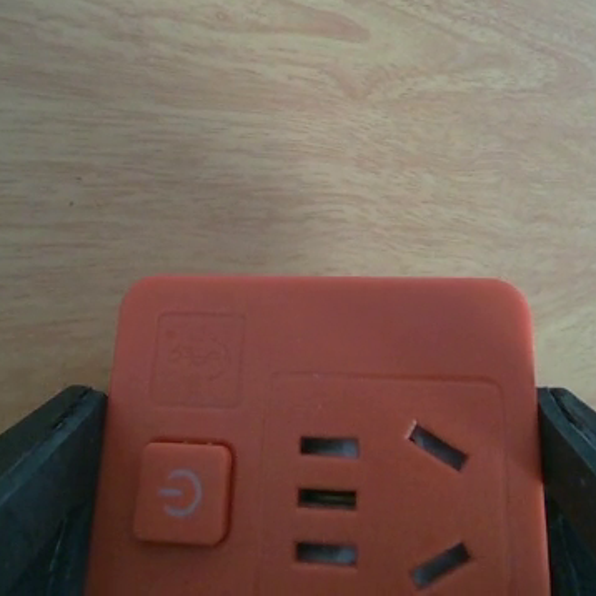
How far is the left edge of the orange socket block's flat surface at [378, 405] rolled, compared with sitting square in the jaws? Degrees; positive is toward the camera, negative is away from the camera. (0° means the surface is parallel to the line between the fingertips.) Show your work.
Normal (right, down, forward): [-0.13, -0.22, -0.97]
Line between the fingertips: [1.00, 0.01, -0.03]
Result: -6
